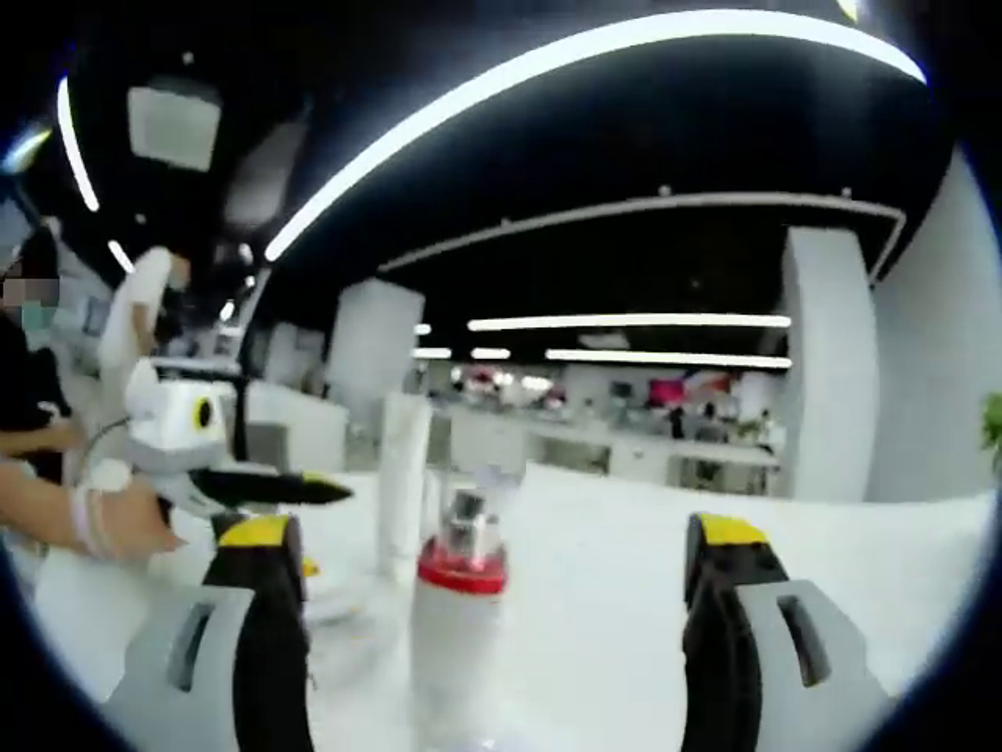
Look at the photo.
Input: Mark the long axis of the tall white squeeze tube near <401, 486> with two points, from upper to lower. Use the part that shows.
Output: <409, 395> and <397, 577>
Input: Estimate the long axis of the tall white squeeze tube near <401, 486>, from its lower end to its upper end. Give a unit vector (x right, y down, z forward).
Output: [0.10, -0.99, 0.12]
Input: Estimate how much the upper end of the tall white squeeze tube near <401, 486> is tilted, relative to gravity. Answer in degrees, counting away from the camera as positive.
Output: 3
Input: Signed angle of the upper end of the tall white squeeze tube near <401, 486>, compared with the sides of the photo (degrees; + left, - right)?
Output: -4
